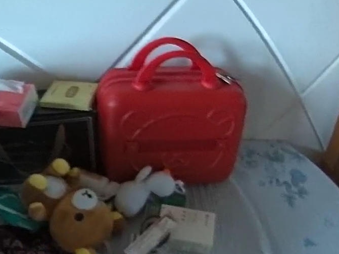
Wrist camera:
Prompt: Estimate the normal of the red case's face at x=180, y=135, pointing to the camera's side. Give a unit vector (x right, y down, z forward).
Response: (0.20, 0.52, -0.83)

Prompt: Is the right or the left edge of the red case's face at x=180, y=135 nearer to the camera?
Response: left

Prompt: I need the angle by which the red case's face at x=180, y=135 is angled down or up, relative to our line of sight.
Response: 34° down

